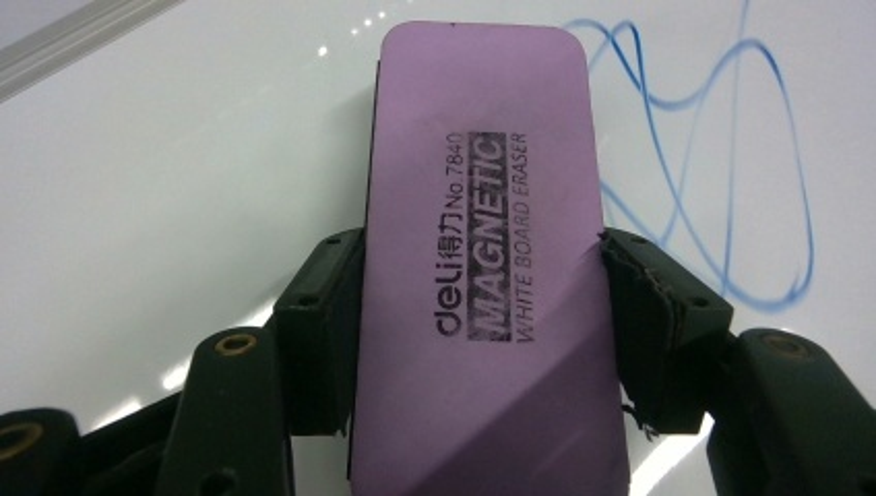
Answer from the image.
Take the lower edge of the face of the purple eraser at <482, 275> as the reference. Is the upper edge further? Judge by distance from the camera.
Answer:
Yes.
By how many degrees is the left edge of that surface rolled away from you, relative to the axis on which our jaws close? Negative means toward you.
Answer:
-2
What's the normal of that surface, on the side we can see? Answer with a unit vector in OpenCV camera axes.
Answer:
[0.04, -0.26, -0.96]
